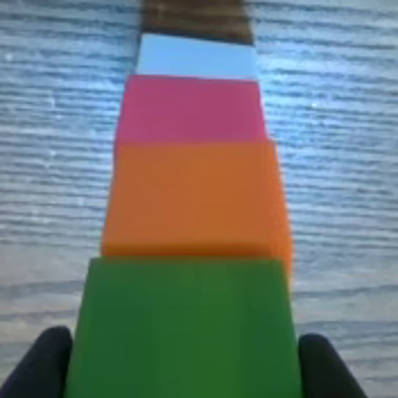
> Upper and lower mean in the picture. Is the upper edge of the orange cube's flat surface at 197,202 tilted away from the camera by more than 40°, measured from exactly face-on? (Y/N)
Y
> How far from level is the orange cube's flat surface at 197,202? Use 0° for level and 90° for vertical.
86°
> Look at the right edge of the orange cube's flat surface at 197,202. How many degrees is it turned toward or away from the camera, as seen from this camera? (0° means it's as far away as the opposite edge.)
Away from the camera by 5°
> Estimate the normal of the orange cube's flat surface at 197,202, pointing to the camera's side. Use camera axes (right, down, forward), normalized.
x=0.05, y=-0.79, z=-0.61
